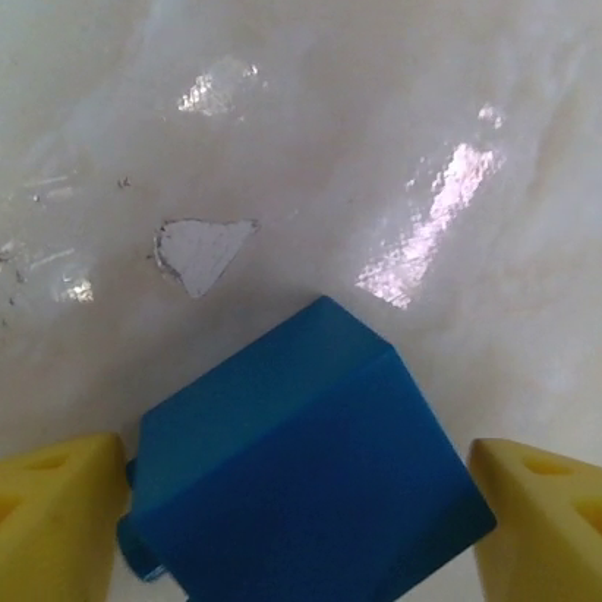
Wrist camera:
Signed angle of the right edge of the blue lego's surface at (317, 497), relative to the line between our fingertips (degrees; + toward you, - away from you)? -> -9
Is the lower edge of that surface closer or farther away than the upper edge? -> farther away
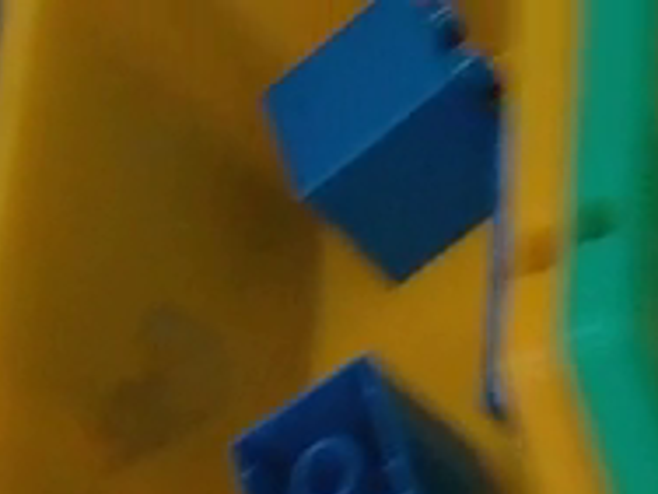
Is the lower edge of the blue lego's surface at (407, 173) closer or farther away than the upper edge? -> farther away
